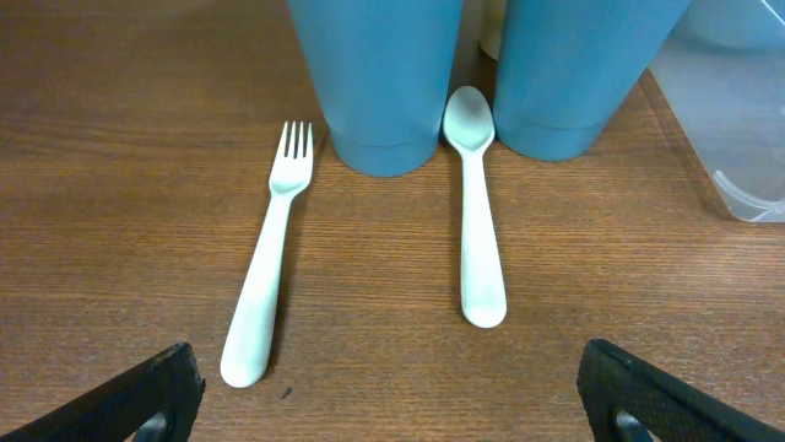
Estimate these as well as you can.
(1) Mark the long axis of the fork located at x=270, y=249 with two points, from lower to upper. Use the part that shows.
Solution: x=237, y=387 and x=301, y=122
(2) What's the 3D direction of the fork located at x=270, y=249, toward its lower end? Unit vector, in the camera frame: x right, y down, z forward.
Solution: x=-0.04, y=0.83, z=-0.56
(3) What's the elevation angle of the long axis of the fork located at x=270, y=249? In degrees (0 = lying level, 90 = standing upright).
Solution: 2 degrees
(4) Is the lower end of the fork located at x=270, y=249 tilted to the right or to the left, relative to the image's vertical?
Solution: Left
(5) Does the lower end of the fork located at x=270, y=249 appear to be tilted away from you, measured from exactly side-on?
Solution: Nope
